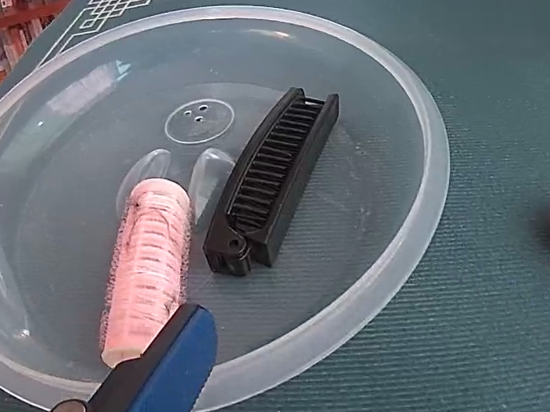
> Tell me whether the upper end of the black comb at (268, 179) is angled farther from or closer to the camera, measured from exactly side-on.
farther
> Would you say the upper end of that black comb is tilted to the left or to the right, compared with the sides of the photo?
right
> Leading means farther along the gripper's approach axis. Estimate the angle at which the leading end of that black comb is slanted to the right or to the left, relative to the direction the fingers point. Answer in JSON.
{"direction": "right", "degrees": 11}
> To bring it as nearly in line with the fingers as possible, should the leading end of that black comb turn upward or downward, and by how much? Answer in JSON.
{"turn": "down", "degrees": 29}
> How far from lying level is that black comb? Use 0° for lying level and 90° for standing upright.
2°
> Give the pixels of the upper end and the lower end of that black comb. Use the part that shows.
(317, 84) and (223, 276)
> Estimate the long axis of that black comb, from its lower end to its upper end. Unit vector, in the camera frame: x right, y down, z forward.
[0.33, -0.73, 0.59]
